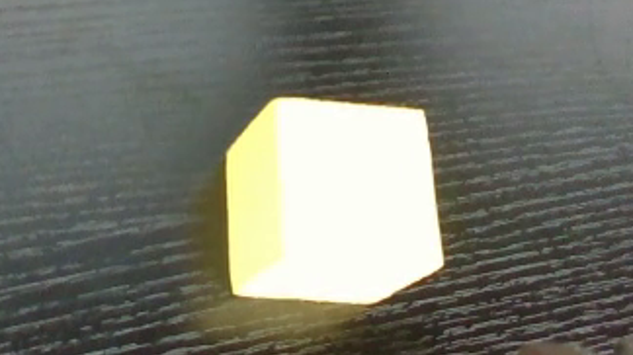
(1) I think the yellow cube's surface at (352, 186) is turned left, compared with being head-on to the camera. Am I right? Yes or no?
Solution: no
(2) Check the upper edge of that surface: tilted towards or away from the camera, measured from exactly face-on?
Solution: away from the camera
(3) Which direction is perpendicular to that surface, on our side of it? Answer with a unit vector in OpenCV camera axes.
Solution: [0.34, -0.31, -0.89]
